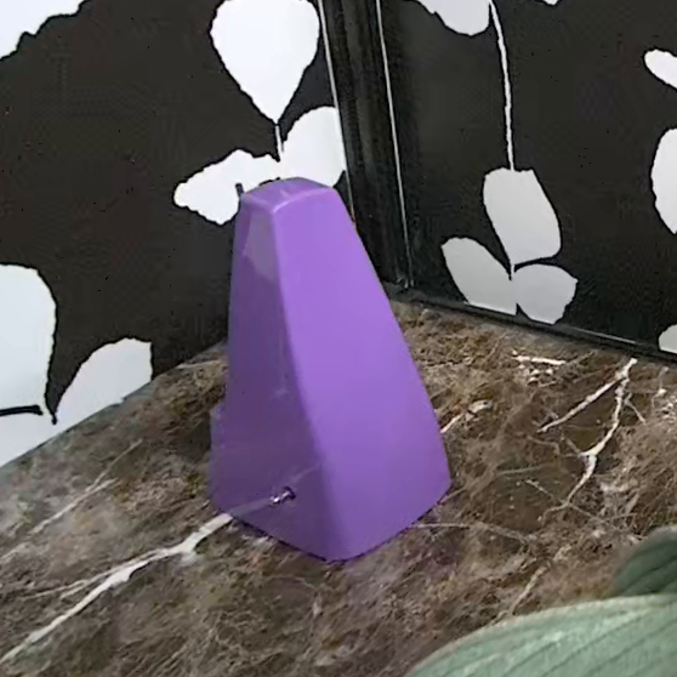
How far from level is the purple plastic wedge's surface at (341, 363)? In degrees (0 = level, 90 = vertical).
78°
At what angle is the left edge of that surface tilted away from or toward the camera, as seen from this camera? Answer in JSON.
{"direction": "toward", "degrees": 31}
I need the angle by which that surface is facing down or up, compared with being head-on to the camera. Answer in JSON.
{"direction": "down", "degrees": 11}
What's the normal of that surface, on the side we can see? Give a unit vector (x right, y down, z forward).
[0.50, 0.15, -0.85]
